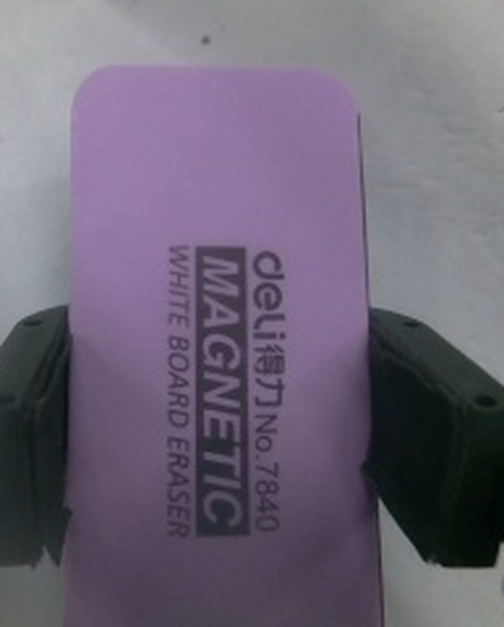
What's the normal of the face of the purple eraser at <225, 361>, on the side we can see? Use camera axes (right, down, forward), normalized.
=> (0.15, -0.07, -0.99)
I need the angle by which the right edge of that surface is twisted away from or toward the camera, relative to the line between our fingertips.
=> Toward the camera by 1 degree.
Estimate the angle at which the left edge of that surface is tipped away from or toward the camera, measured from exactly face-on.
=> Toward the camera by 6 degrees.
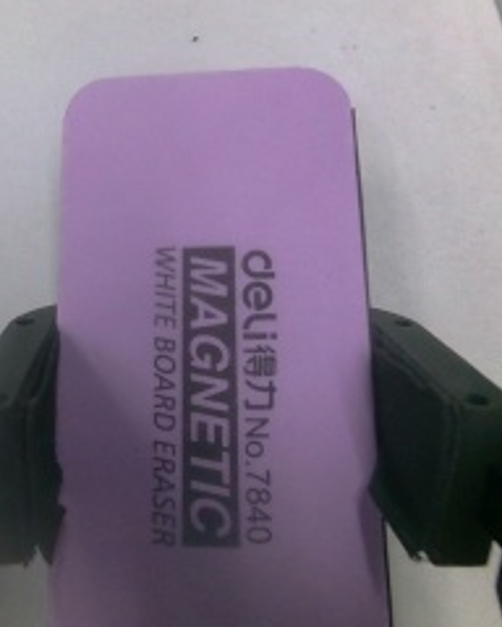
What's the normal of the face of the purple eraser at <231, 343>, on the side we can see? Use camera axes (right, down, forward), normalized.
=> (0.06, -0.07, -1.00)
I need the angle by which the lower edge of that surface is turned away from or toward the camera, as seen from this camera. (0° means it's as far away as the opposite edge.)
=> Toward the camera by 1 degree.
